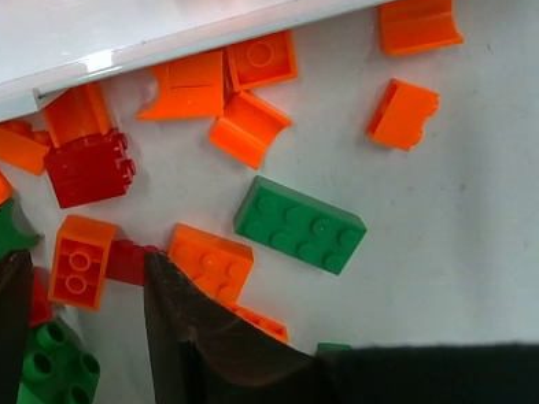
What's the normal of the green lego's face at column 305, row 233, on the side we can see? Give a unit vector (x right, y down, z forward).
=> x=0.07, y=0.32, z=-0.94
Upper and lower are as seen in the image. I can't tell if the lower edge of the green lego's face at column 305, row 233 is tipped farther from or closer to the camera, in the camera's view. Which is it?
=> farther
